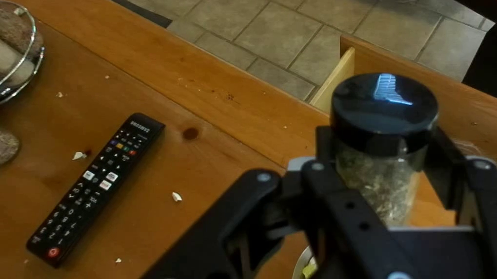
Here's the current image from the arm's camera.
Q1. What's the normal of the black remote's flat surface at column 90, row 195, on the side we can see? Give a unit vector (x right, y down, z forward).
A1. (-0.19, -0.38, -0.90)

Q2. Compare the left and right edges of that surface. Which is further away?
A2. Left.

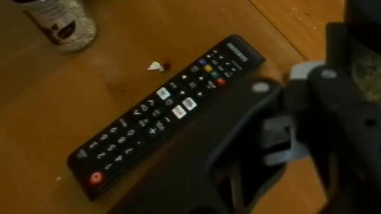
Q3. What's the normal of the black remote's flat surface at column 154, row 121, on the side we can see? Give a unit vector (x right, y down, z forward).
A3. (-0.26, -0.45, -0.85)

